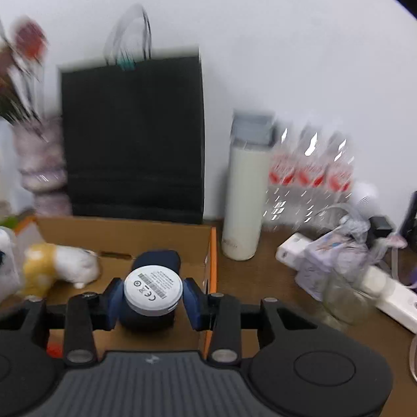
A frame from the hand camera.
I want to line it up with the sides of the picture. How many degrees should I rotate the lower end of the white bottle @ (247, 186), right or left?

Turn it 7 degrees right.

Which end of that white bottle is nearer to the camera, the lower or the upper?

Upper.

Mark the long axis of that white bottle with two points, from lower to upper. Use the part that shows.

(235, 260) and (253, 112)

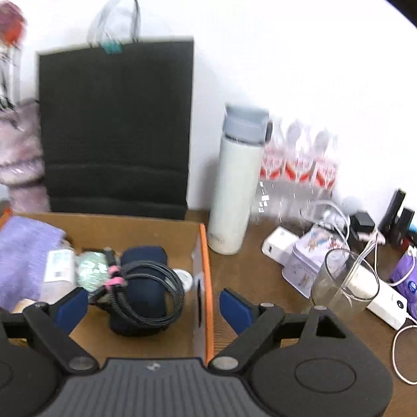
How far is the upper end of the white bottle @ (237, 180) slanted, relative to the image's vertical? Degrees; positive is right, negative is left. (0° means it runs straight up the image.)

11

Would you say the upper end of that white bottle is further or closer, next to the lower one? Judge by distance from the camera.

Closer.

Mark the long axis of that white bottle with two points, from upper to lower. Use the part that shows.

(248, 106) and (221, 253)

